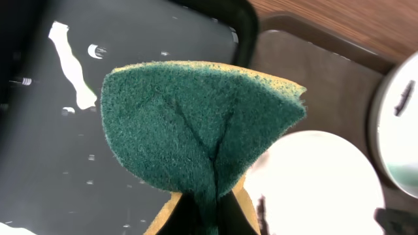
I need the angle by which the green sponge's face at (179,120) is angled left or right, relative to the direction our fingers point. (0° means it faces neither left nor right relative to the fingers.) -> 7° left
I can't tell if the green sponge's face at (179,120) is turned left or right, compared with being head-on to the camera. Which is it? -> left
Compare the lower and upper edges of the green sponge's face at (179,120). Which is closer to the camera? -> the upper edge
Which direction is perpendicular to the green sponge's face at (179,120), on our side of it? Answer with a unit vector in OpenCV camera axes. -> [-0.11, 0.13, -0.99]
